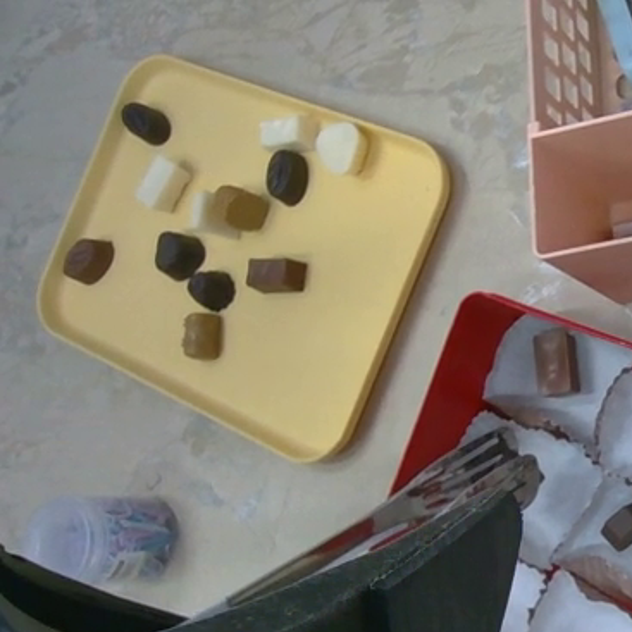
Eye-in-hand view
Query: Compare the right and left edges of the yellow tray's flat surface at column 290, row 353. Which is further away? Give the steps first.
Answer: Normal (right, down, forward): [-0.70, -0.21, -0.69]
Result: Left.
